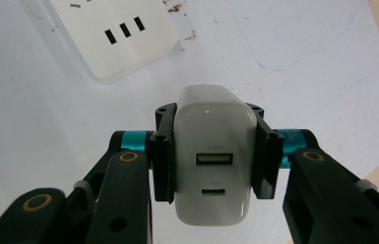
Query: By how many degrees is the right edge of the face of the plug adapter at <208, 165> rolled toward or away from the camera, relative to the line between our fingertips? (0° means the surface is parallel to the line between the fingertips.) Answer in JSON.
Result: {"direction": "toward", "degrees": 1}
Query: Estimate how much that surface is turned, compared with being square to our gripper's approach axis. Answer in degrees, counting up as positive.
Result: 4
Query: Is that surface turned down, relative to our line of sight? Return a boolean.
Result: True
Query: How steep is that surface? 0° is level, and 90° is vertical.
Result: 21 degrees.
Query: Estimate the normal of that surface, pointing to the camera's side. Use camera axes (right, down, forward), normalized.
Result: [0.00, 0.24, -0.97]
